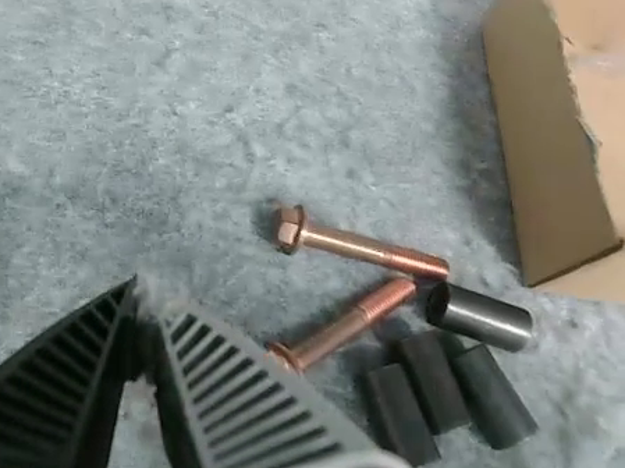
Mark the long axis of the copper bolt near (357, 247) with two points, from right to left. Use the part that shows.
(448, 272) and (273, 223)
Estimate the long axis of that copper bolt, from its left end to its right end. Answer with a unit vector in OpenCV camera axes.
[0.89, 0.25, 0.38]
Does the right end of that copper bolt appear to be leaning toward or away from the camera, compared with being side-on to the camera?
away
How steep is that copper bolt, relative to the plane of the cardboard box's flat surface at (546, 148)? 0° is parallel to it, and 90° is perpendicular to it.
82°
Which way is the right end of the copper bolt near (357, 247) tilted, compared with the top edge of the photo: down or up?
down
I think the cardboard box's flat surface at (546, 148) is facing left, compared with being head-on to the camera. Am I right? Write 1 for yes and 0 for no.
1
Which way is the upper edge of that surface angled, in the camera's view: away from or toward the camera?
away
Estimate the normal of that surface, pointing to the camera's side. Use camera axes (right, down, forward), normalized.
[-0.94, -0.14, -0.31]
